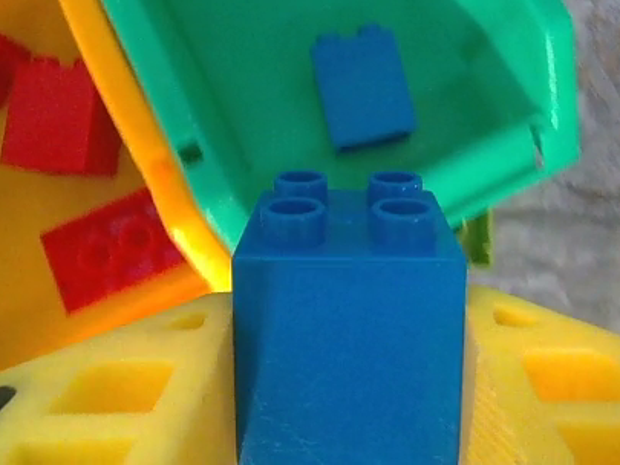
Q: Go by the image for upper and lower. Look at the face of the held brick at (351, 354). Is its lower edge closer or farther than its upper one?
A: farther
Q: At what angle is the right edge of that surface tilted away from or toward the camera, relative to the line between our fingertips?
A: 1 degree away
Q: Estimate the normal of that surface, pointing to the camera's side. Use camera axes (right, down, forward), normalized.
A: x=-0.04, y=0.30, z=-0.95
